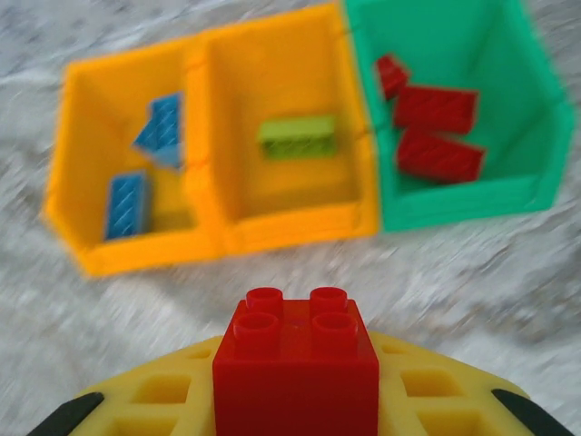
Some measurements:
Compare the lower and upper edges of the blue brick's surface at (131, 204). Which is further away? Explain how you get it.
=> Normal (right, down, forward): (-0.13, -0.31, -0.94)
Result: Upper
